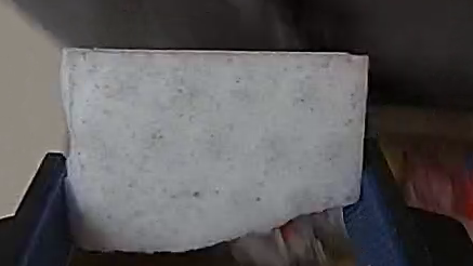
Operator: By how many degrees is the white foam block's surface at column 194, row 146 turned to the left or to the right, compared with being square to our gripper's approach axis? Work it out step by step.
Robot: Normal (right, down, forward): (0.00, 0.27, -0.96)
Fingers: (-0.04, -0.44, 0.90)
Result: 2° to the left.
